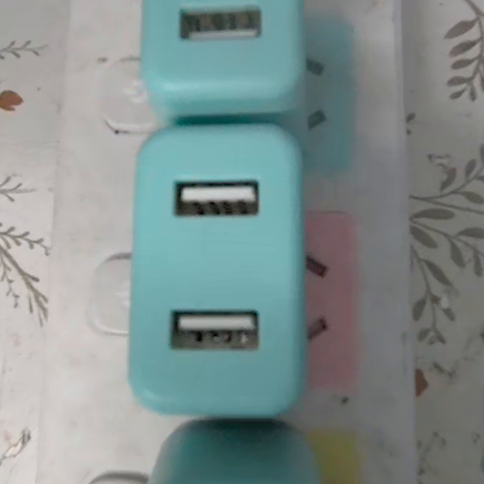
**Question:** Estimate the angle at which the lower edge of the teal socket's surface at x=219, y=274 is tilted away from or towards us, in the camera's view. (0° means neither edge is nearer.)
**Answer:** Towards by 7°.

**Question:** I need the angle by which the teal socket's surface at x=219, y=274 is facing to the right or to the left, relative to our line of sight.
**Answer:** Left by 6°.

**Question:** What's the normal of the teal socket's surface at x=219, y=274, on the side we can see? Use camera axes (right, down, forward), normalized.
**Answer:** x=-0.07, y=-0.16, z=-0.98

